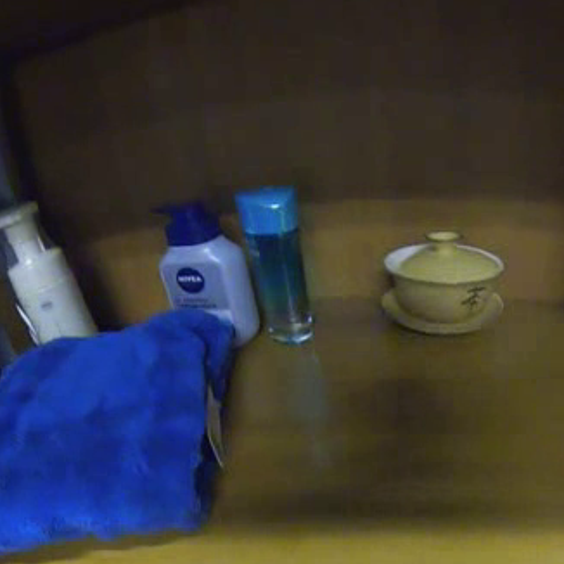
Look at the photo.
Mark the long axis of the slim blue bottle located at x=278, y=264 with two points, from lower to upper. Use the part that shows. x=292, y=343 and x=265, y=187
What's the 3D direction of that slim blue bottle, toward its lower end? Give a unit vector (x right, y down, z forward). x=0.14, y=0.86, z=0.49
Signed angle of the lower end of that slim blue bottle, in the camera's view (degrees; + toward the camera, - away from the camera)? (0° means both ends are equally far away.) -28
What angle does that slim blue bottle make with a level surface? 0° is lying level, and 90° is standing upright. 85°
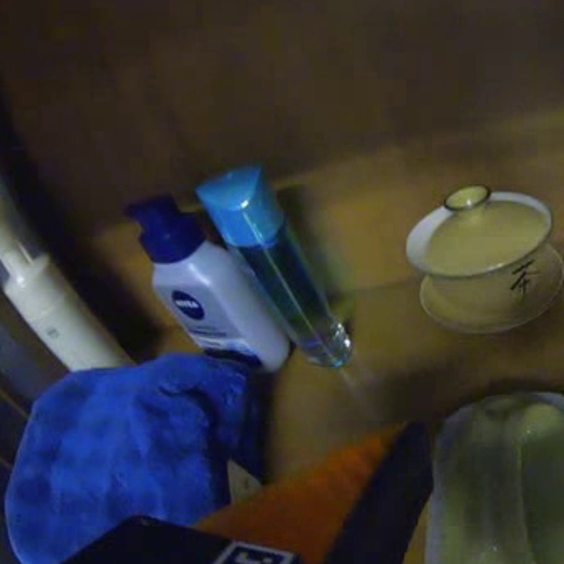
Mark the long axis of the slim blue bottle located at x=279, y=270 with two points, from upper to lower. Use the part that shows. x=225, y=172 and x=341, y=364
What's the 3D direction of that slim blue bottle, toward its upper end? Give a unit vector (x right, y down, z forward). x=-0.41, y=-0.73, z=-0.55
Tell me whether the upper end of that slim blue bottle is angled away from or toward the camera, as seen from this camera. toward
